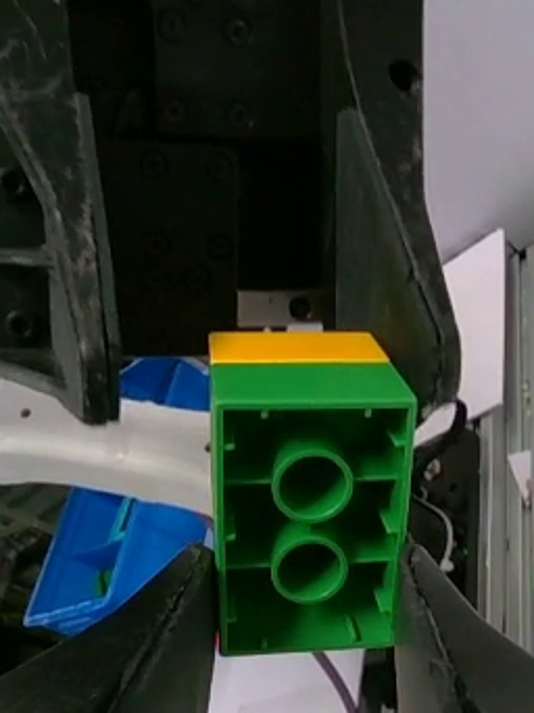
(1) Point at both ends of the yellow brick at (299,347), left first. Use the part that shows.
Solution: (209,348) and (389,347)
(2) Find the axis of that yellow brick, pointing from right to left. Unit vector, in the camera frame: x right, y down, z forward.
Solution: x=-0.99, y=0.01, z=-0.12
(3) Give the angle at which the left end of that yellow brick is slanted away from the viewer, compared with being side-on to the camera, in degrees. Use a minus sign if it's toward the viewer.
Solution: -9
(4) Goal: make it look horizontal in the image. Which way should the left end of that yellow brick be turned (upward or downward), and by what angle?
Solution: 0°
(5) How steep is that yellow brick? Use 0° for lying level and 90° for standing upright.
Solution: 54°
